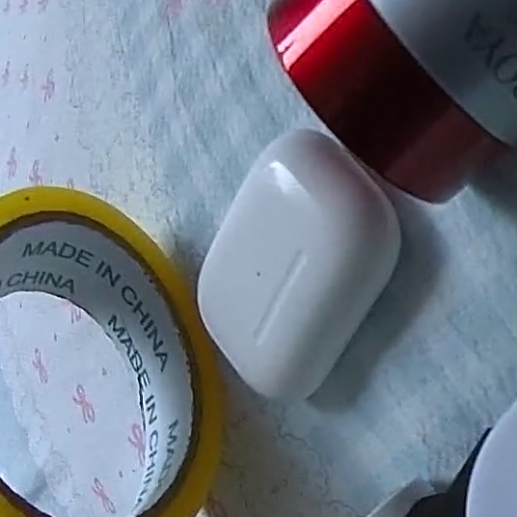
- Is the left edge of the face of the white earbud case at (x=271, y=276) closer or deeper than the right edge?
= deeper
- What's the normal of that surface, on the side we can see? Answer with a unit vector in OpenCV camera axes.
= [-0.69, 0.05, -0.72]
